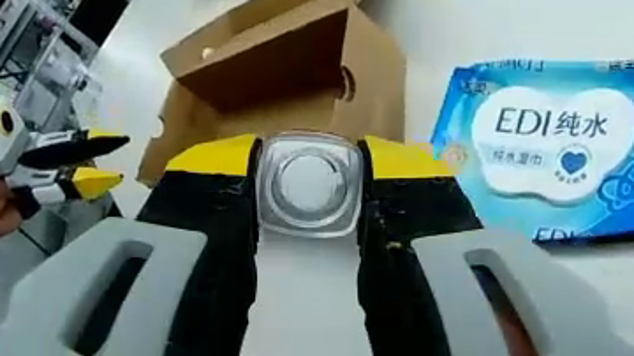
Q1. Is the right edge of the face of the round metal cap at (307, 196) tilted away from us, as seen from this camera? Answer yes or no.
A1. No

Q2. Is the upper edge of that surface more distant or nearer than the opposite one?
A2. Nearer

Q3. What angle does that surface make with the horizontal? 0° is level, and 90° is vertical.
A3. 44 degrees

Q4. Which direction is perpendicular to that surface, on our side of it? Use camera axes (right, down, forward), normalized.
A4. x=-0.13, y=0.19, z=-0.97

